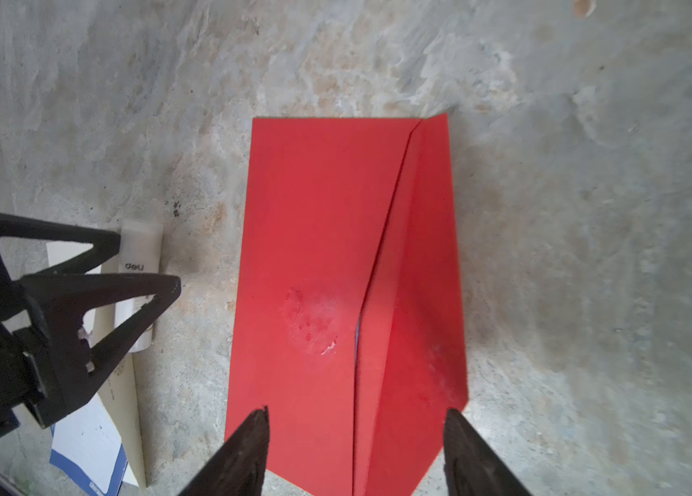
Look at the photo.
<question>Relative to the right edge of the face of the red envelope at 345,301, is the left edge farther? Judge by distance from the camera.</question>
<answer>yes</answer>
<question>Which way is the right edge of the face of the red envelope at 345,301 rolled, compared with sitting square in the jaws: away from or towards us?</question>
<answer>towards</answer>
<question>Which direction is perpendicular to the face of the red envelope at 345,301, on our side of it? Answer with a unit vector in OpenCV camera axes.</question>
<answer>(-0.38, 0.00, -0.92)</answer>
